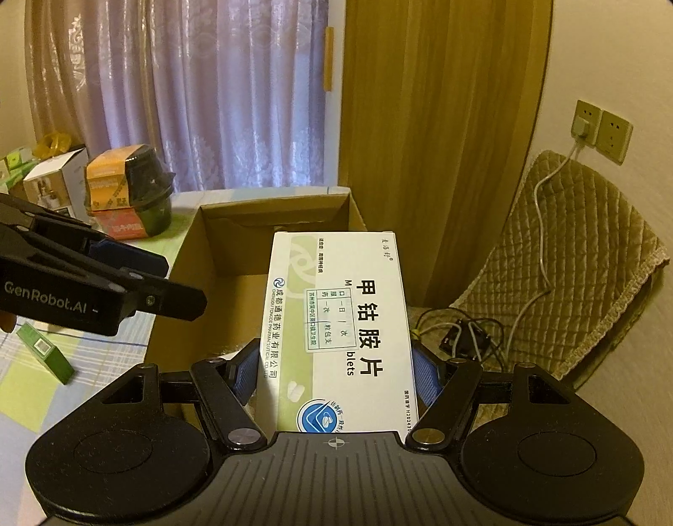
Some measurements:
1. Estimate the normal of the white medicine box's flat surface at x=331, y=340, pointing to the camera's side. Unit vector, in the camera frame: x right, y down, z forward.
[0.00, -0.61, -0.80]
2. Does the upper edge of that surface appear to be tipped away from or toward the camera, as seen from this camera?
Away
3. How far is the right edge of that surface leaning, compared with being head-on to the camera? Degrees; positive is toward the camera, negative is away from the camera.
1
